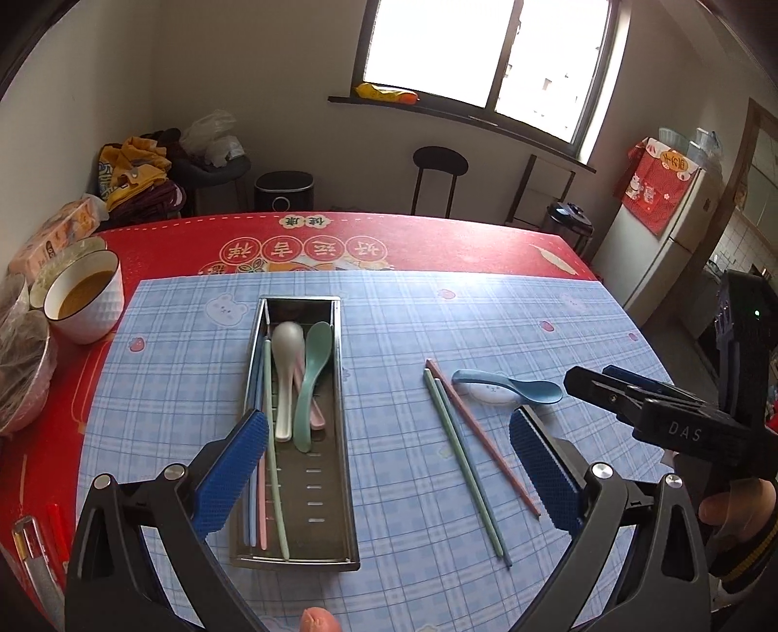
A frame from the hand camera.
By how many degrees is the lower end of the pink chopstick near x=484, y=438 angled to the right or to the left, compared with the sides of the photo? Right by 35 deg
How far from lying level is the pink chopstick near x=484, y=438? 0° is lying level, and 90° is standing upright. 1 deg
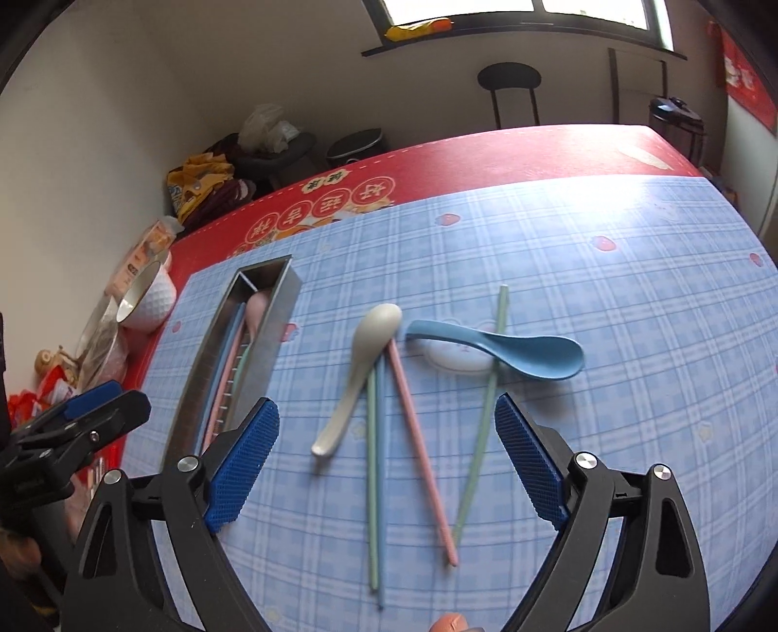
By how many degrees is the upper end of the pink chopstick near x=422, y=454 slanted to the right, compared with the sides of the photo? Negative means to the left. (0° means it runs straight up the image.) -16
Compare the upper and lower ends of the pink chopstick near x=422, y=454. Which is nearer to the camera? Lower
